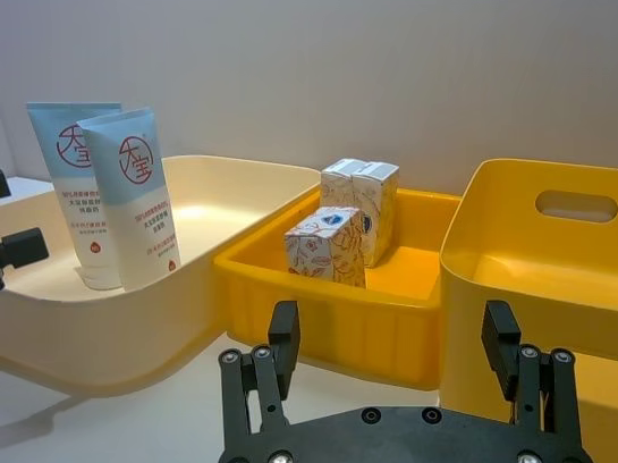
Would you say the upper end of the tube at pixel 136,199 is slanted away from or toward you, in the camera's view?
Toward me.
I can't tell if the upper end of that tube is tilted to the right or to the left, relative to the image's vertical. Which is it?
To the left.
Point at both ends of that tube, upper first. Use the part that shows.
118,110 and 154,284
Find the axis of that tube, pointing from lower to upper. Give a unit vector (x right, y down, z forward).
x=-0.10, y=-0.96, z=-0.27
